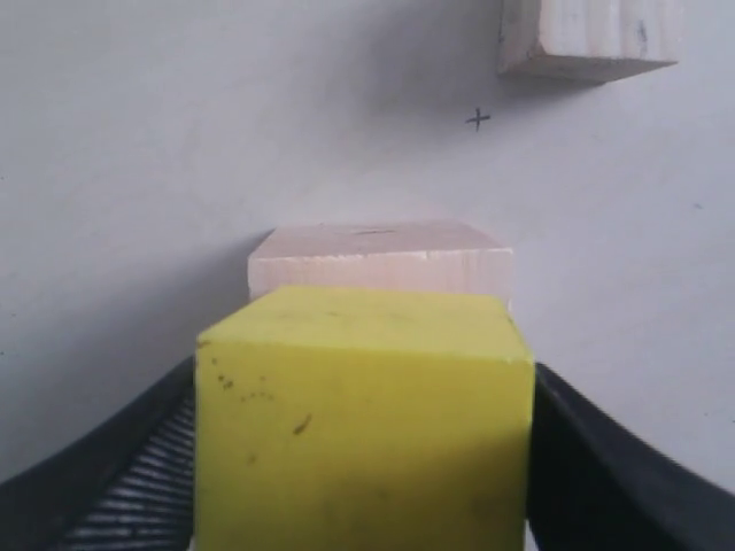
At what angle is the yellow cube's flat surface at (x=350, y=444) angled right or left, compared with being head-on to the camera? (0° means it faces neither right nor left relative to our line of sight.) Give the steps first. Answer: Normal (right, down, forward): x=-0.06, y=0.06, z=-1.00
Result: 5 degrees left
